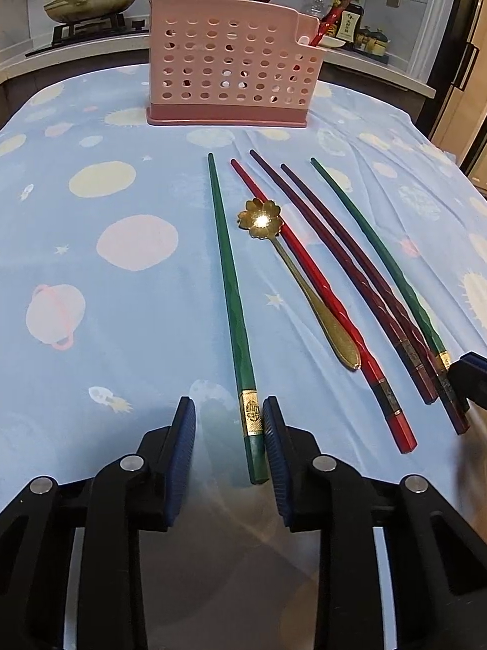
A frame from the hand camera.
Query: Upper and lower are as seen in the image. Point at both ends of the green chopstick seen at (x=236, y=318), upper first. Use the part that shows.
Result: (x=210, y=153) and (x=260, y=483)
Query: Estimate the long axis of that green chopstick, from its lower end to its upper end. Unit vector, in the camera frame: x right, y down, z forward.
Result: (-0.14, -0.85, 0.50)
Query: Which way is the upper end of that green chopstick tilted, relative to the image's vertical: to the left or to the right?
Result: Left
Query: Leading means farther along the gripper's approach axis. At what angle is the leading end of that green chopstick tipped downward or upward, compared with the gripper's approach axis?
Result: 44° up
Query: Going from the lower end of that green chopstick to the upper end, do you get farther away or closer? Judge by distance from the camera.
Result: Farther away
